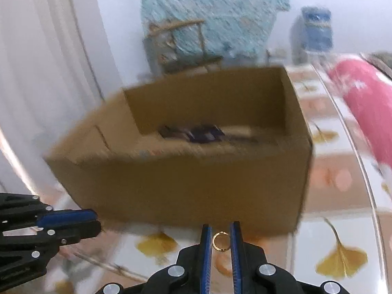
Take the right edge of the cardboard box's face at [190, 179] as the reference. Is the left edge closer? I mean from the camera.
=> No
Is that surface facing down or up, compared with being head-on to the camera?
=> Down
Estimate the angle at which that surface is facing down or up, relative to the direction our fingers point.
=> Down by 32 degrees
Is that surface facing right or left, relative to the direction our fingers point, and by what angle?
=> Left by 11 degrees
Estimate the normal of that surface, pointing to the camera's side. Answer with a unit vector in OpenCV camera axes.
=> x=-0.25, y=0.61, z=-0.75
